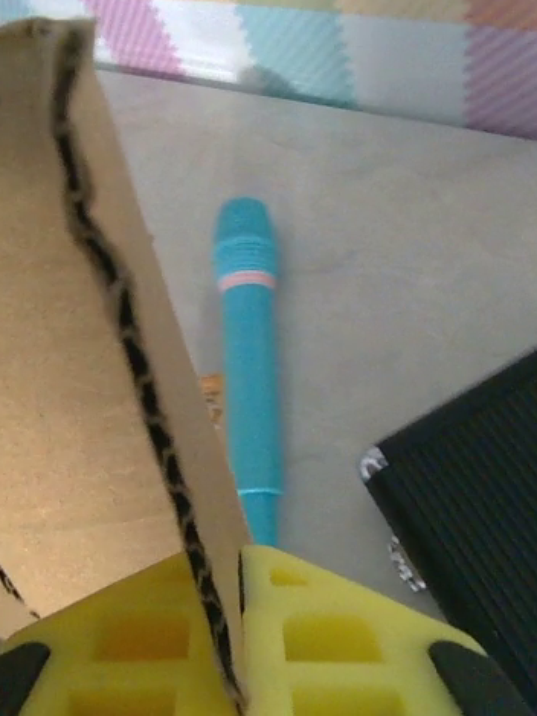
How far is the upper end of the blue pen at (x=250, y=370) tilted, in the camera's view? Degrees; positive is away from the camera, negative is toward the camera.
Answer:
21
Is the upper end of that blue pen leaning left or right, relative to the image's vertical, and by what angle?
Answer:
4° left
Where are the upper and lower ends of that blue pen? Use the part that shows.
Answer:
(x=239, y=198) and (x=262, y=544)
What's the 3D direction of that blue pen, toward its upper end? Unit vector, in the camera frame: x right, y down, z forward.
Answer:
x=-0.07, y=-0.93, z=0.35
